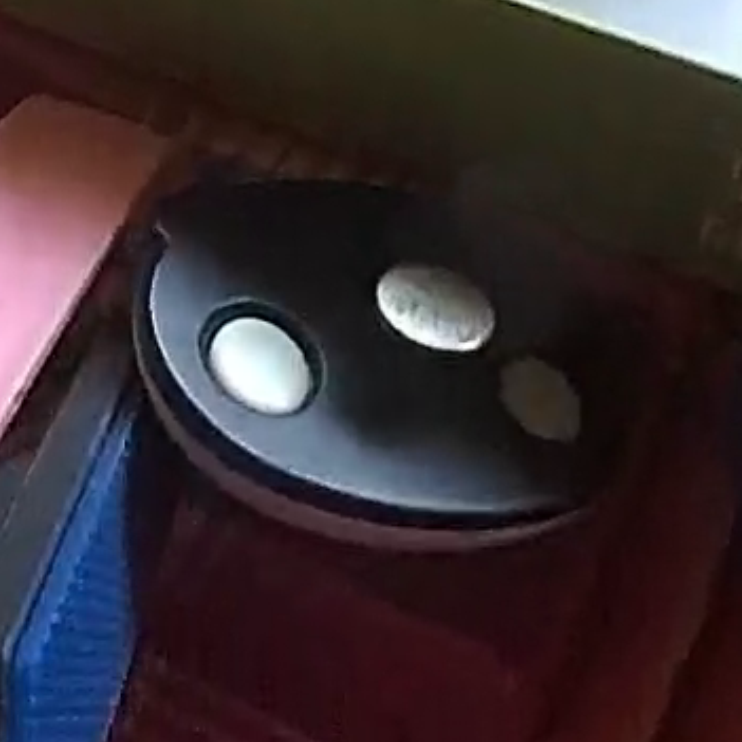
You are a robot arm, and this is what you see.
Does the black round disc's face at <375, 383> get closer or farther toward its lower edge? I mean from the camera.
closer
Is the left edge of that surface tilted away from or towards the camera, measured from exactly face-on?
towards
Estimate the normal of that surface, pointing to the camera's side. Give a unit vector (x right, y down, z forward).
x=0.25, y=-0.52, z=-0.82
